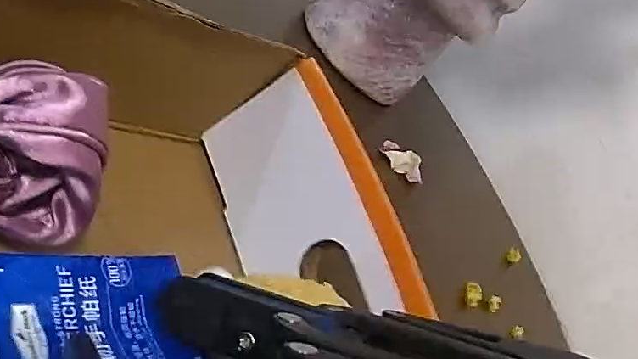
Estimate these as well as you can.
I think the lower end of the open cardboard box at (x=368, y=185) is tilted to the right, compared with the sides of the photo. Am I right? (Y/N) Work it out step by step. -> Ends: lower (x=423, y=320); upper (x=302, y=55)
Result: Y
